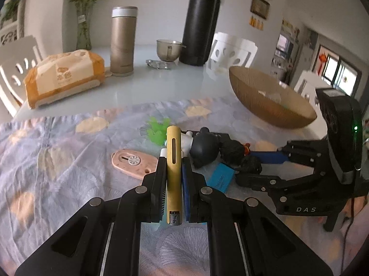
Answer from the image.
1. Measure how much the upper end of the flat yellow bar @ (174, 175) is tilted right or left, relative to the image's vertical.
0°
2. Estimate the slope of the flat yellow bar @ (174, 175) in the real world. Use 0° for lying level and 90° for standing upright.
35°
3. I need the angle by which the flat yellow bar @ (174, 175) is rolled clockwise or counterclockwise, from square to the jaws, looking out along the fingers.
0°
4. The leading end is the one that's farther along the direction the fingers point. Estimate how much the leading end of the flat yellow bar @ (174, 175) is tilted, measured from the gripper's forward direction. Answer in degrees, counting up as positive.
58
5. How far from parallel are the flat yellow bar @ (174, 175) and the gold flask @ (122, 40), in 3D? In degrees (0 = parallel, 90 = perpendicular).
54°
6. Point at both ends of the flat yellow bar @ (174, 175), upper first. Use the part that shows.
(174, 125) and (174, 225)
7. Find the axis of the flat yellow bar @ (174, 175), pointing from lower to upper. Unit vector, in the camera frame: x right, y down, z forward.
[-0.01, -0.98, 0.19]
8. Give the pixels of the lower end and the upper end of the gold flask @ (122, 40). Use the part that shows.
(122, 76) and (125, 6)
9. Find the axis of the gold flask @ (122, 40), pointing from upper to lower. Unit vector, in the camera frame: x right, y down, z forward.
[-0.17, 0.73, 0.67]
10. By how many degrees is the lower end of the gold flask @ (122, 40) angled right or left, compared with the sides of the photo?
2° left
